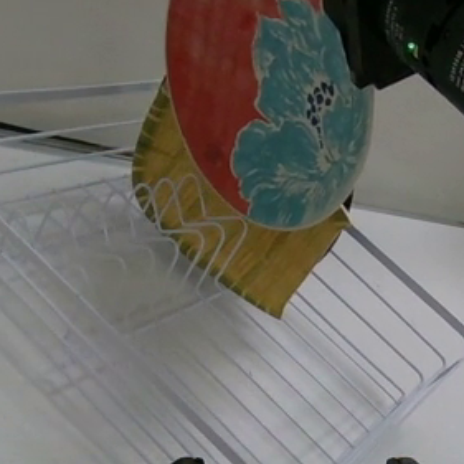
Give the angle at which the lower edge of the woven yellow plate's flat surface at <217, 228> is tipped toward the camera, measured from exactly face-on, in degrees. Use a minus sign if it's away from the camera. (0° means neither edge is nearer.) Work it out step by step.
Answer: Normal (right, down, forward): x=-0.56, y=0.21, z=-0.80
Result: -15
